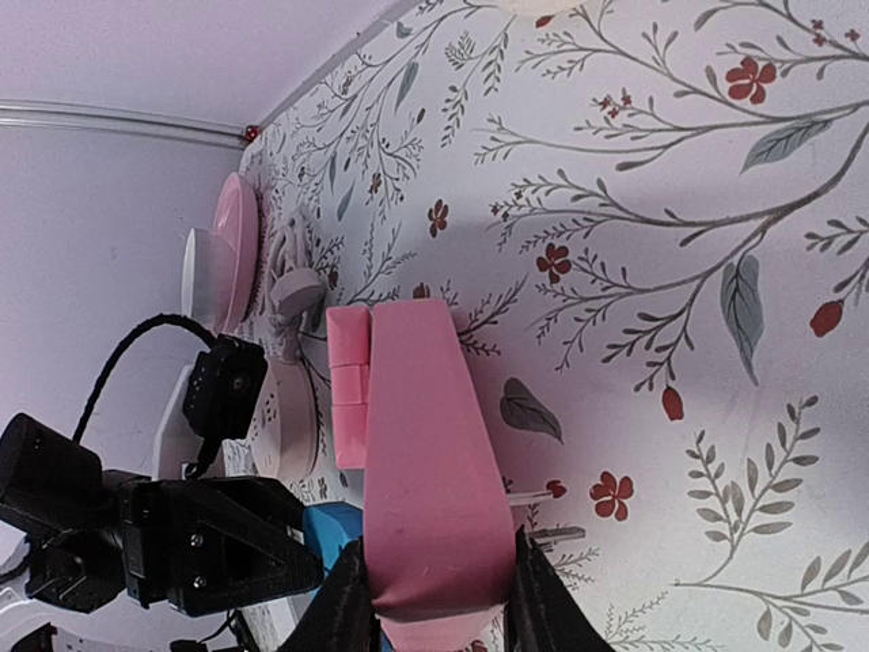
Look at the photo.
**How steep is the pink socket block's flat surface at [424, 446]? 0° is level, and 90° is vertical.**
72°

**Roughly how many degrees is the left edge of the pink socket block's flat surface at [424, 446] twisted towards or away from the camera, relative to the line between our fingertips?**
Towards by 2°

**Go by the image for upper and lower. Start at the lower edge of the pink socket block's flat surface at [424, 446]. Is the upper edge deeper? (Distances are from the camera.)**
Yes

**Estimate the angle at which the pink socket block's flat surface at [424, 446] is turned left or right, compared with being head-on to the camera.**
Left by 1°

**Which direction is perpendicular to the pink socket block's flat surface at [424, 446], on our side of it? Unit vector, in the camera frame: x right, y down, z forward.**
x=0.00, y=-0.89, z=-0.46

